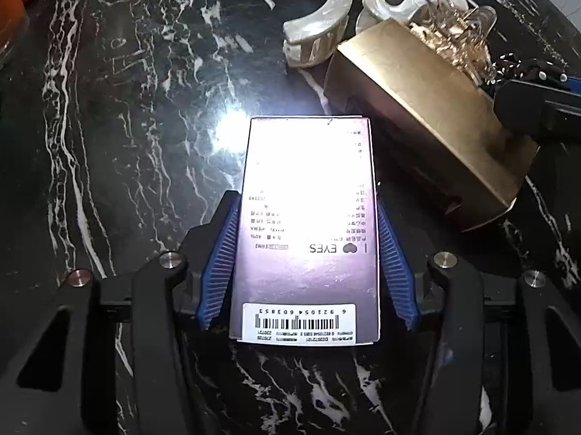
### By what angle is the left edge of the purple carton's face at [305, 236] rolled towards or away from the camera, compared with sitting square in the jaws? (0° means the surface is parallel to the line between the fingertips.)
Away from the camera by 1°

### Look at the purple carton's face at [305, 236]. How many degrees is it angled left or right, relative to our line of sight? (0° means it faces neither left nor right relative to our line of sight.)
0°

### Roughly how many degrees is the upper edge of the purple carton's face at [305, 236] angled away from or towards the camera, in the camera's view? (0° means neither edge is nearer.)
Away from the camera by 11°

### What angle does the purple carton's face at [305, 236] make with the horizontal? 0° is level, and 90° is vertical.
6°

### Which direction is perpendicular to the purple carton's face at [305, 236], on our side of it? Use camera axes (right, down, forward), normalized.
x=-0.04, y=-0.24, z=-0.97

